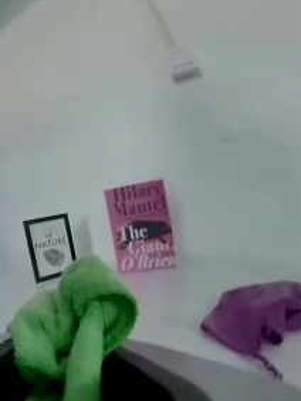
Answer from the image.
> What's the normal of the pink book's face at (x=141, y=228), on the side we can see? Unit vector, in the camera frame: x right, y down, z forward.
x=0.05, y=-0.01, z=-1.00
